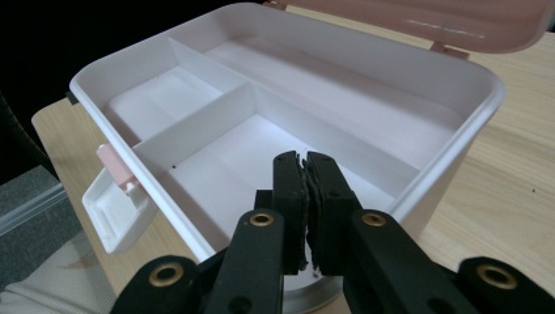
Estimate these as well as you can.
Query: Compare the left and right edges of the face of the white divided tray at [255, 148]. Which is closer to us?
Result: the right edge
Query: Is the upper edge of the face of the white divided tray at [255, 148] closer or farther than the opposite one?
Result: farther
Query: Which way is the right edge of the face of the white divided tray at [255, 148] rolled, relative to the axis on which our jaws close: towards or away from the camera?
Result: towards the camera
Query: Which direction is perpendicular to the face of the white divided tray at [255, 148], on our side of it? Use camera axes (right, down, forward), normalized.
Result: x=-0.14, y=-0.69, z=-0.71
